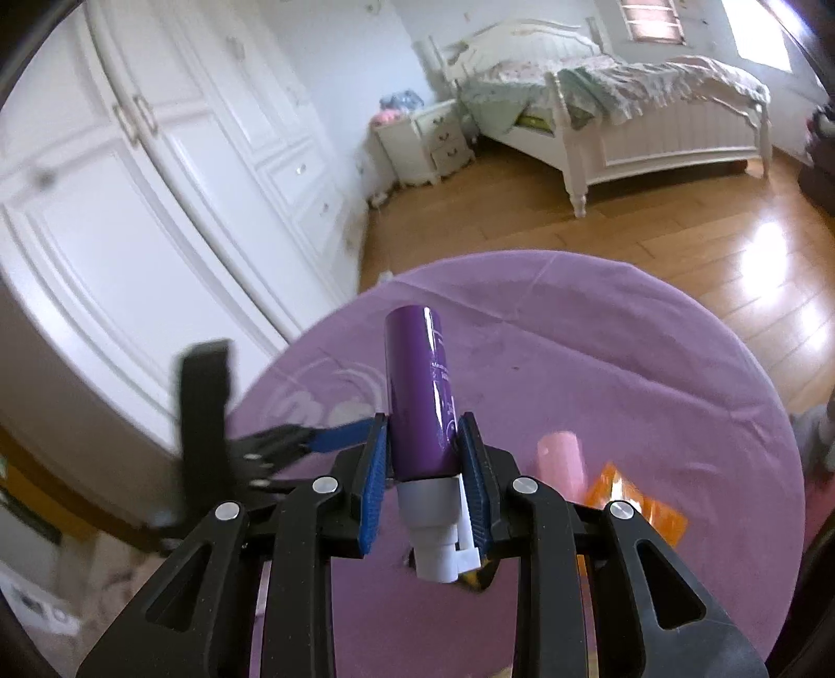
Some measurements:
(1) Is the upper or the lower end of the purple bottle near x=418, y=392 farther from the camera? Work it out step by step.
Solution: Ends: lower x=427, y=479; upper x=409, y=305
Axis, upper to lower (right, down, forward): (0.10, 0.84, -0.54)
Result: Upper.
